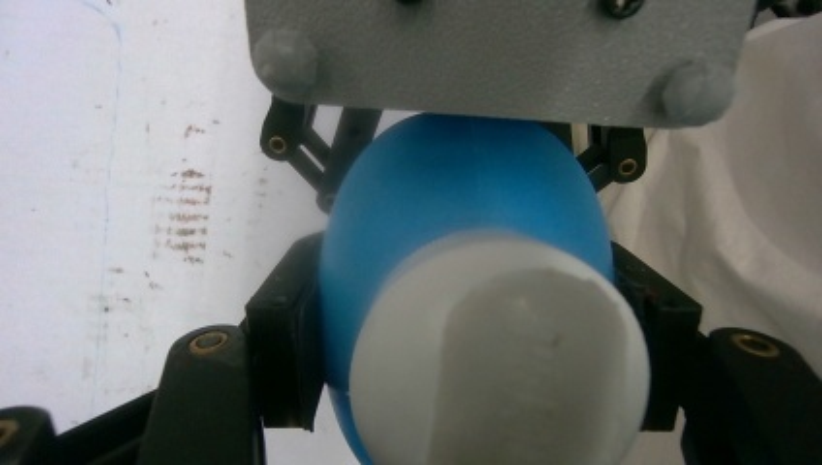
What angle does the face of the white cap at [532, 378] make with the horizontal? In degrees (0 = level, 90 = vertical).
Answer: 2 degrees
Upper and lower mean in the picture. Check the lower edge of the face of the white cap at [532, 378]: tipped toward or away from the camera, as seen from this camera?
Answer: away
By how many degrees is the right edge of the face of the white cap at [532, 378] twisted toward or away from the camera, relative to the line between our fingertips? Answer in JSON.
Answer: {"direction": "away", "degrees": 1}
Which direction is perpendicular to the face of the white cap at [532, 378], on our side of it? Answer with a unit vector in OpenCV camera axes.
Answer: (0.02, 0.08, -1.00)
